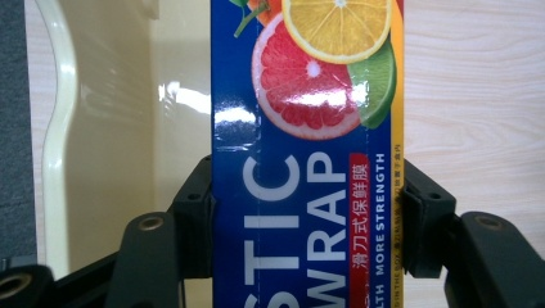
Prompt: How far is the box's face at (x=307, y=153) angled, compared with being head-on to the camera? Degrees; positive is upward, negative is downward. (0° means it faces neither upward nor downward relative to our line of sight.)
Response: 1

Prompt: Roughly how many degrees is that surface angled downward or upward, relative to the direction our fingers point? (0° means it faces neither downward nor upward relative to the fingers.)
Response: up by 18°

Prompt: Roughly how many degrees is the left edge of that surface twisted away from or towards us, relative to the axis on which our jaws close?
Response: towards by 1°

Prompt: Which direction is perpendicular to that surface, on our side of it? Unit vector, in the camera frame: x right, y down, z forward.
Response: (0.01, -0.01, -1.00)

